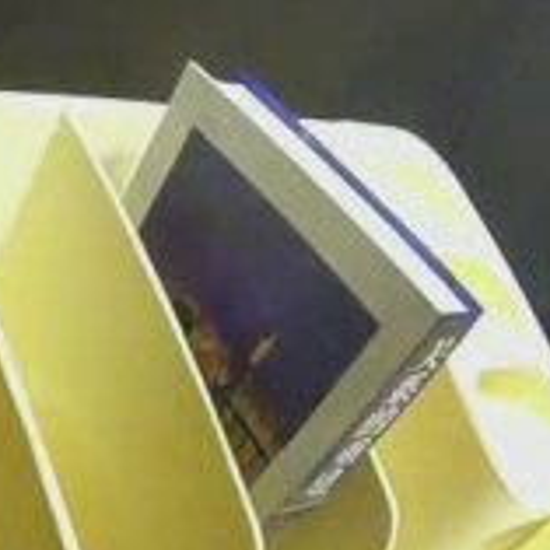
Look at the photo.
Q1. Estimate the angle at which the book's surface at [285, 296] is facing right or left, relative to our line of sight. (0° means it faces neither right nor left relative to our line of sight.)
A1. left by 42°

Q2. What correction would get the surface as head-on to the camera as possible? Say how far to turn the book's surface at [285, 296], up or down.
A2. turn it up by 3°

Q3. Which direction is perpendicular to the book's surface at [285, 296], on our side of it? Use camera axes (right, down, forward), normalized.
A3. [-0.67, 0.02, -0.74]

